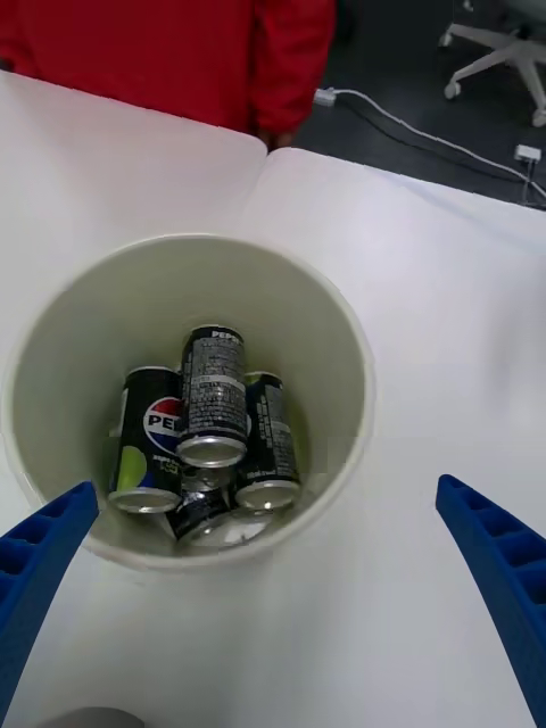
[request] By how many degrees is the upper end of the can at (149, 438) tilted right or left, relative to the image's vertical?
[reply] 5° right.
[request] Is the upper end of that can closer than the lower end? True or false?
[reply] False.
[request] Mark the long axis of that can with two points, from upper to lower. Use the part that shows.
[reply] (155, 367) and (143, 512)
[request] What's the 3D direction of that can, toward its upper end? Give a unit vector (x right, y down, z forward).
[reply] [-0.06, -0.85, 0.53]
